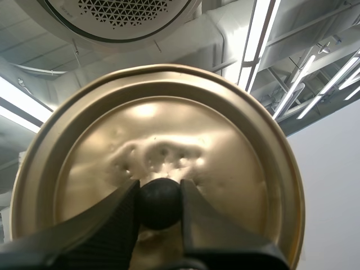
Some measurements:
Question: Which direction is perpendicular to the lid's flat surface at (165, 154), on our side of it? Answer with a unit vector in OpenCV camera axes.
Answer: x=0.02, y=-0.19, z=-0.98

